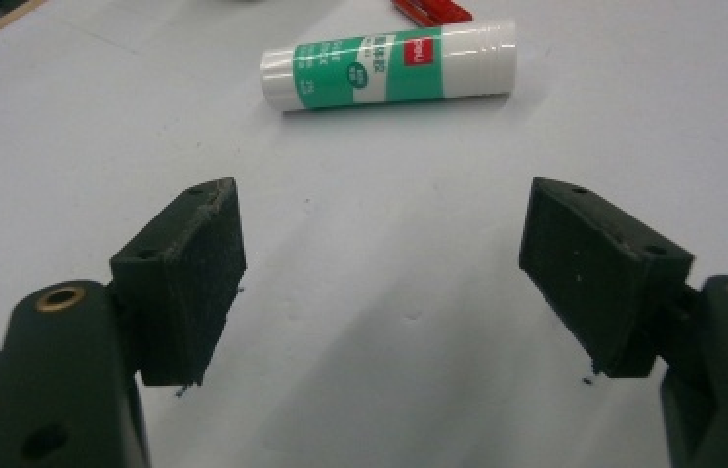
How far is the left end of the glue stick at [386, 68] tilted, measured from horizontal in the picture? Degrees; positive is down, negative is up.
8
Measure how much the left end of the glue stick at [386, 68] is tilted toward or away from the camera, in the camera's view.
9° away from the camera
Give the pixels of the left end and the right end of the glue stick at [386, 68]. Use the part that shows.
[262, 86] and [516, 51]
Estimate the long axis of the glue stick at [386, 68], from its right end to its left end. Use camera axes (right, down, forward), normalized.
[-0.97, 0.04, 0.23]
